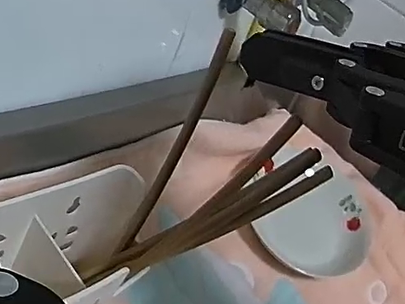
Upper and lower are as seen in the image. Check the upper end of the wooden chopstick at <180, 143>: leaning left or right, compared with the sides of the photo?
right

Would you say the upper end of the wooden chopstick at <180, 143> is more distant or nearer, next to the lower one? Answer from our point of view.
nearer

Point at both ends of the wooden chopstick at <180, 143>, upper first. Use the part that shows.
<231, 29> and <119, 252>

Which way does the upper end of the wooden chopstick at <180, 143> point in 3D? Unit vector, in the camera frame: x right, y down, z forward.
x=0.45, y=-0.84, z=-0.31

